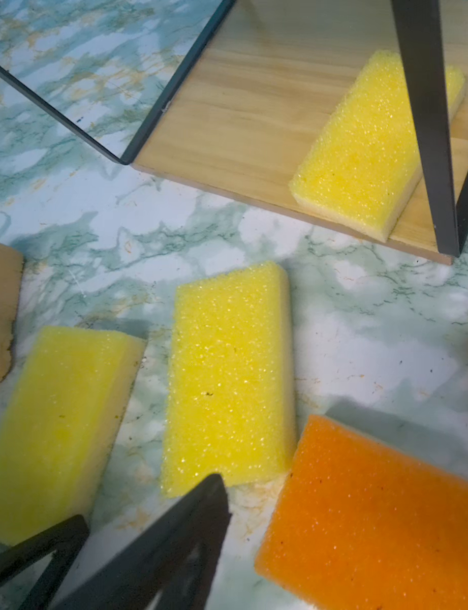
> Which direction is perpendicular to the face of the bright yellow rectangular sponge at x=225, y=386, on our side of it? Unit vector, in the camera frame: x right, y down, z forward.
[-0.58, -0.32, -0.75]
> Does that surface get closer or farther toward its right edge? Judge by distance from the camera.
Closer.
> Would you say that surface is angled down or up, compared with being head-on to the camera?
Up.
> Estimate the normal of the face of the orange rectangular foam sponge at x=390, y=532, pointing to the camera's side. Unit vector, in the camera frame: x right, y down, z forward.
[-0.57, -0.30, -0.77]
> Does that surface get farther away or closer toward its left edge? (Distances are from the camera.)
Farther away.
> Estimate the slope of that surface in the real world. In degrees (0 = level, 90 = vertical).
1 degree.
